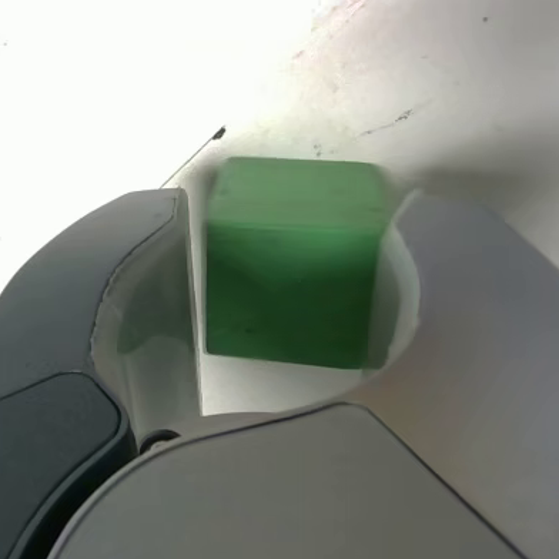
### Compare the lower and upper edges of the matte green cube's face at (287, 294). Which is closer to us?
upper

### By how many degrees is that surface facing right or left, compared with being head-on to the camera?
left by 3°

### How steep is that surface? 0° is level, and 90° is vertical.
6°

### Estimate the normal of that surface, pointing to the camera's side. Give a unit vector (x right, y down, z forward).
x=-0.06, y=0.45, z=-0.89

